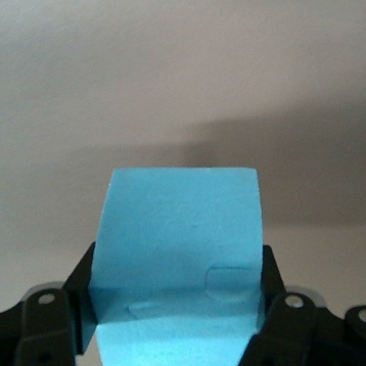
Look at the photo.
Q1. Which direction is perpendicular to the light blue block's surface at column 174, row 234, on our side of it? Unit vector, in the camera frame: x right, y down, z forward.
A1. [-0.07, -0.71, -0.70]

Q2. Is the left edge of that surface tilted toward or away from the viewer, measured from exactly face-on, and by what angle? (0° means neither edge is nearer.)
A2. Away by 6°.

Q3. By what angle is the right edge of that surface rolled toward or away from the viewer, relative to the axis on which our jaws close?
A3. Toward by 1°.

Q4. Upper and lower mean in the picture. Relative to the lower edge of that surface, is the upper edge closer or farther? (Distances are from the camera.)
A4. Farther.

